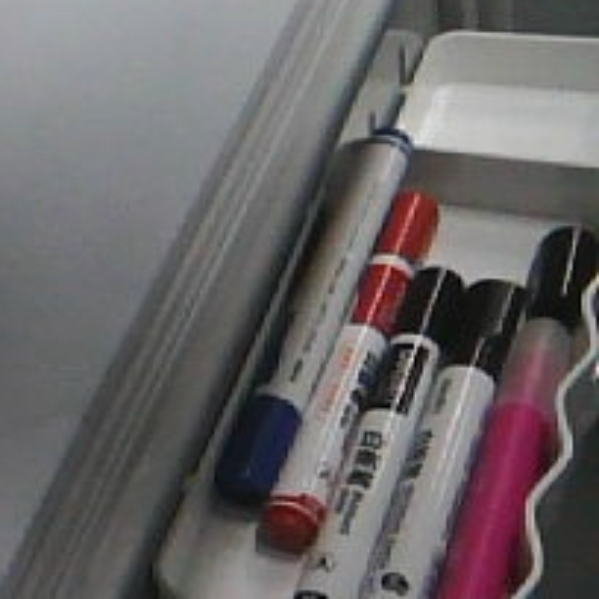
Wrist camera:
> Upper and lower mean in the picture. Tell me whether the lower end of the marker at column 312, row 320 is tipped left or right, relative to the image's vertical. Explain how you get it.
Ends: lower column 237, row 503; upper column 391, row 128
Result: left
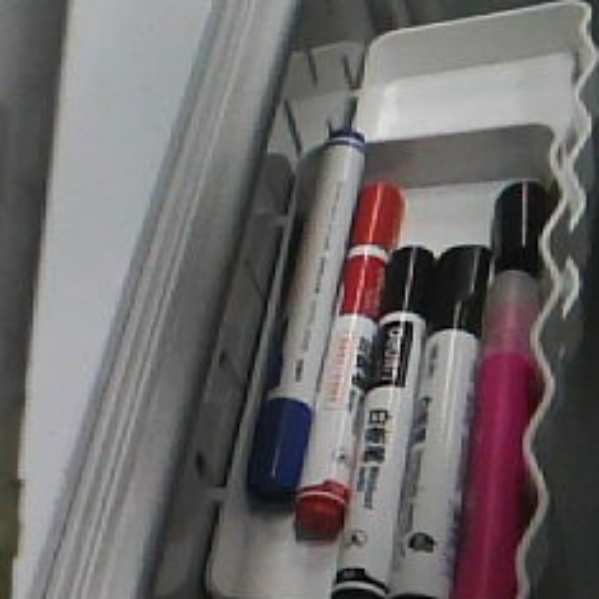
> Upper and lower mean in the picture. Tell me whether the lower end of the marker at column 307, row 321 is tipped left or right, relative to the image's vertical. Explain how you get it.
Ends: lower column 269, row 501; upper column 348, row 128
Result: left
